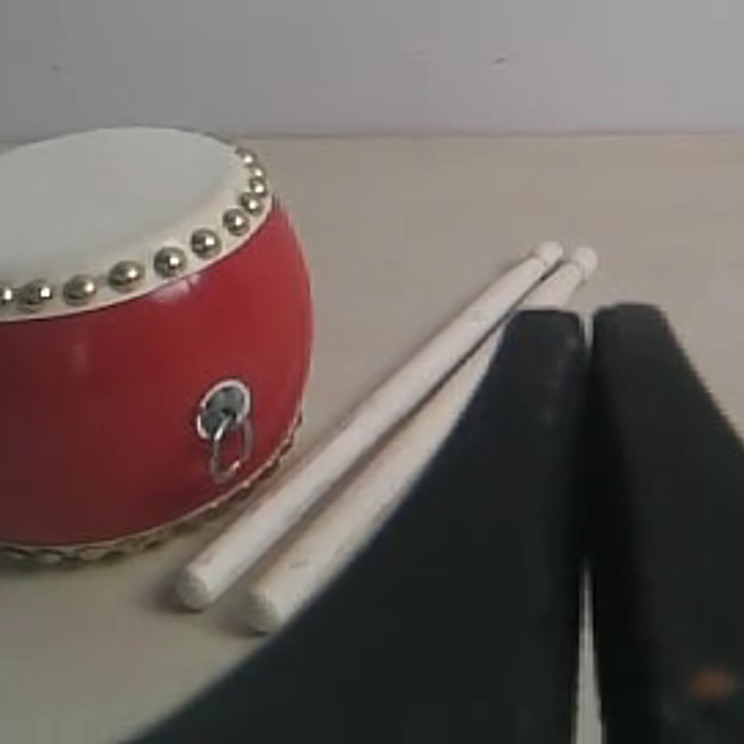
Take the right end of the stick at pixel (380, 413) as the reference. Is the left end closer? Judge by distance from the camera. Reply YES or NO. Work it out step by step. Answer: Ends: left (182, 602); right (558, 244)
Axis, right to left (right, down, forward): (-0.58, 0.51, -0.63)
Result: YES
